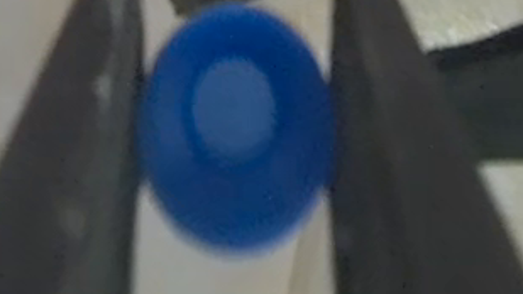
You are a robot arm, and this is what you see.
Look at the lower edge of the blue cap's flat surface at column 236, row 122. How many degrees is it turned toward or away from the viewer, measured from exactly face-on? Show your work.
Normal (right, down, forward): x=0.15, y=0.03, z=-0.99
Result: 1 degree away from the viewer
